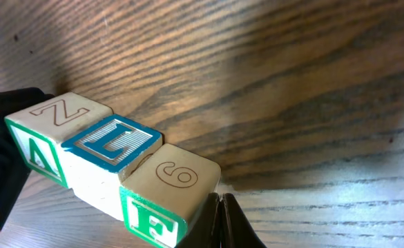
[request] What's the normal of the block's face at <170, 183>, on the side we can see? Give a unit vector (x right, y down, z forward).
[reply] x=0.11, y=-0.79, z=-0.60
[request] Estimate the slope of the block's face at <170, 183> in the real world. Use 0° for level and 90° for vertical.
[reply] 88°
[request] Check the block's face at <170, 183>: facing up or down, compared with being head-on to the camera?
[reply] Up
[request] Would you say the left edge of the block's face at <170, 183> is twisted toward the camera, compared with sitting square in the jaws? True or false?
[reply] True
